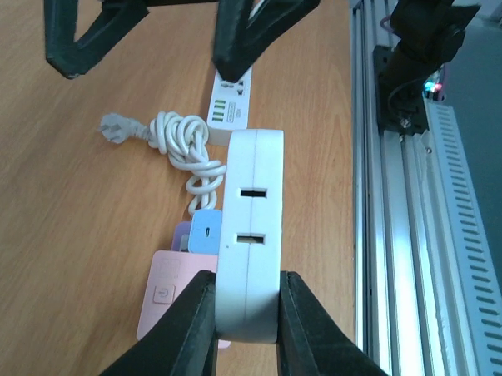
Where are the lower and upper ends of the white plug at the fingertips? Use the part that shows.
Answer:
column 245, row 341 and column 258, row 129
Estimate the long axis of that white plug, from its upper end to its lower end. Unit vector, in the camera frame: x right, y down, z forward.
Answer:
x=-0.06, y=0.95, z=-0.30
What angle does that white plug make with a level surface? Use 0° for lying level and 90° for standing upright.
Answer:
16 deg
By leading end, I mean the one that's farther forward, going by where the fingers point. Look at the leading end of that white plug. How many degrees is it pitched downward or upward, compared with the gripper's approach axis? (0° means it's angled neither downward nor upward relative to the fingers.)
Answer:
44 deg up
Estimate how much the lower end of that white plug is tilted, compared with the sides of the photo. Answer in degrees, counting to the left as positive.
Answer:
3
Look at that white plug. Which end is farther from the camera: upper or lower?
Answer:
upper
